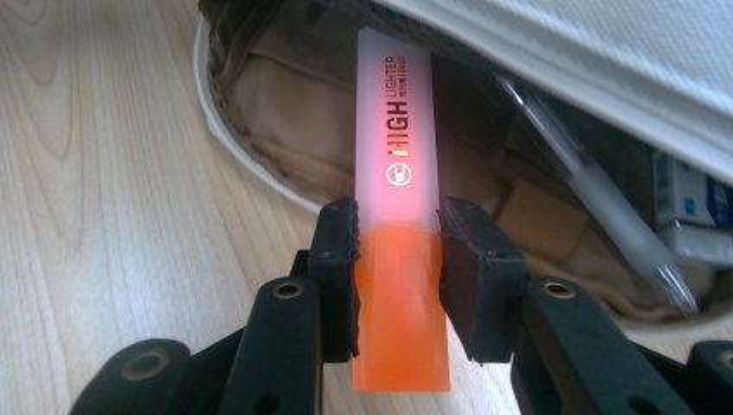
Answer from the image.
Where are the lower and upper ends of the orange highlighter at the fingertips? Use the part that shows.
401,391 and 396,26
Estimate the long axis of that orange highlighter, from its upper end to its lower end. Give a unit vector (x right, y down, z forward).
(-0.02, 0.94, -0.34)
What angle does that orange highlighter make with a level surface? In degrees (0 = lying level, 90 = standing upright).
1 deg
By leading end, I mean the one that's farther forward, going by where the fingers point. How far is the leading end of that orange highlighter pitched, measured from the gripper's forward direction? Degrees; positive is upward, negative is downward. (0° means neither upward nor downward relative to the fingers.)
52
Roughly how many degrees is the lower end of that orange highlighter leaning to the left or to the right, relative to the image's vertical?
1 deg right
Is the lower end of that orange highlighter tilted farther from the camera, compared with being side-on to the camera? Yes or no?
No
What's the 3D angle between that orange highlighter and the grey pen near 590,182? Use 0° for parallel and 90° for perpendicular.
32 deg
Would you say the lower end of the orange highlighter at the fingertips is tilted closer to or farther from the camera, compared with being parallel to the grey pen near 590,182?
Closer
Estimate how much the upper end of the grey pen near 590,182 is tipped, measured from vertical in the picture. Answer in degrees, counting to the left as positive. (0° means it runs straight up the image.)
38
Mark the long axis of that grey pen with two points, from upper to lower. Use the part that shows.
504,73 and 693,313
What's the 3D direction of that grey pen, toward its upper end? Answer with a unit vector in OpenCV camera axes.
(-0.51, -0.83, 0.22)
